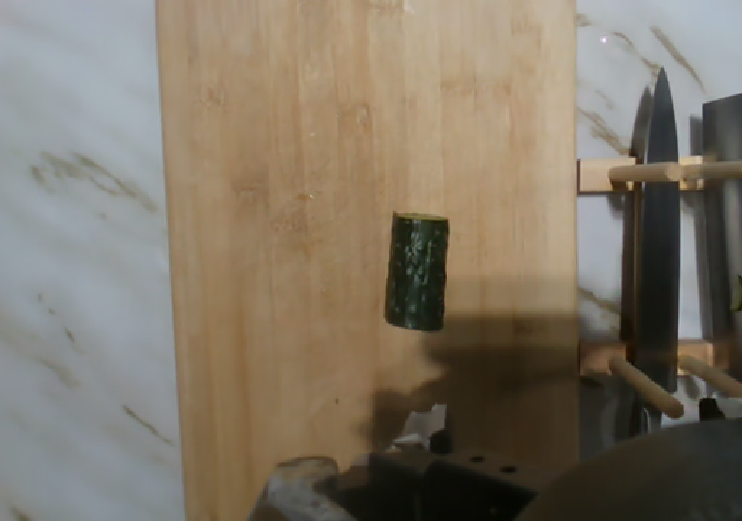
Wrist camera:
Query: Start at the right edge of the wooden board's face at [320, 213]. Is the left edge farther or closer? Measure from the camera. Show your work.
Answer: Normal (right, down, forward): (-0.08, 0.09, -0.99)
Result: Farther
